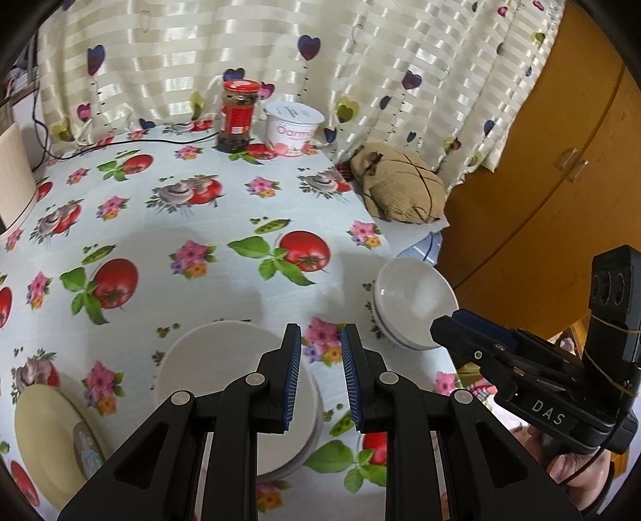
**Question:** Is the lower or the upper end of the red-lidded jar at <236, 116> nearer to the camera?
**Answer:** the upper end

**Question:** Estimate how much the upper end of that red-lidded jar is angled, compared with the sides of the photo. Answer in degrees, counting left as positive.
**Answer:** -6

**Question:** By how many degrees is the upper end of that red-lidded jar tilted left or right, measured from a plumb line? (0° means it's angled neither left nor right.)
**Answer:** left by 2°

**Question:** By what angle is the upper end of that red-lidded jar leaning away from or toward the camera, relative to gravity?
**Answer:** toward the camera by 1°

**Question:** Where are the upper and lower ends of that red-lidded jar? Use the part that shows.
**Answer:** <240, 79> and <233, 153>

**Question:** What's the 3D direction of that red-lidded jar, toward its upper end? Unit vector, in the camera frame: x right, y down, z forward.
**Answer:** [0.26, -0.57, -0.78]

